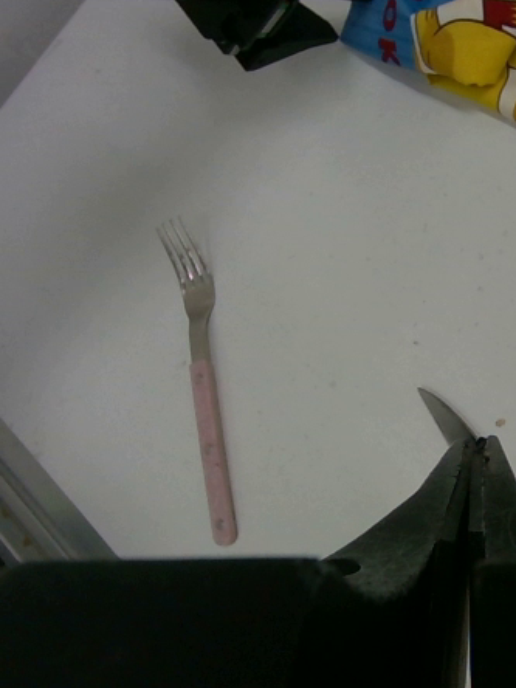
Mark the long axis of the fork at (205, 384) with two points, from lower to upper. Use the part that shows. (224, 546) and (188, 218)
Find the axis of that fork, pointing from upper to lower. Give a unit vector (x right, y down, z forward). (0.11, 0.89, -0.44)
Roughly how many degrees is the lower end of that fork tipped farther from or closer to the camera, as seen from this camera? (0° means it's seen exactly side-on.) Closer by 24°.
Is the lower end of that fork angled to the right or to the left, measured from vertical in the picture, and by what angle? Right by 6°.
